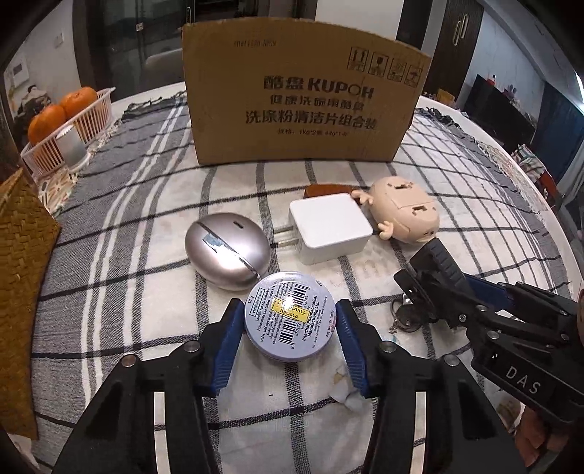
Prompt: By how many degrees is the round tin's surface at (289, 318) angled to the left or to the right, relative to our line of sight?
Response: 6° to the right

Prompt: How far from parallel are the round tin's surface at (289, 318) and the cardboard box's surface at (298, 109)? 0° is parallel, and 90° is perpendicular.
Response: 89°

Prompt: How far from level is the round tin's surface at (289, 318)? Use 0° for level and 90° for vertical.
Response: 3°

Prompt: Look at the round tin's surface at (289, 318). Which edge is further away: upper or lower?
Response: the upper edge

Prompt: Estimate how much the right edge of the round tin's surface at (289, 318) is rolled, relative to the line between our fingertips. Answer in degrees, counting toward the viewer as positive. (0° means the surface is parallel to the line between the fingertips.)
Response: -5

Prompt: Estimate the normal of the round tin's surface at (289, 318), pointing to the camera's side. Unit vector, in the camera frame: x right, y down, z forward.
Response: x=0.11, y=-0.54, z=-0.83

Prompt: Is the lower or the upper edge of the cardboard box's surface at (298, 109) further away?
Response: the lower edge

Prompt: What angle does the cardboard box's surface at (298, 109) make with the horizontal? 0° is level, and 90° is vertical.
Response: 88°

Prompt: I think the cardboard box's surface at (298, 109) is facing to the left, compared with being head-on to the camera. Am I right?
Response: no

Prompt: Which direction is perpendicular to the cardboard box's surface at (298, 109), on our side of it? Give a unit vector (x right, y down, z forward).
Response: x=0.17, y=0.82, z=-0.54

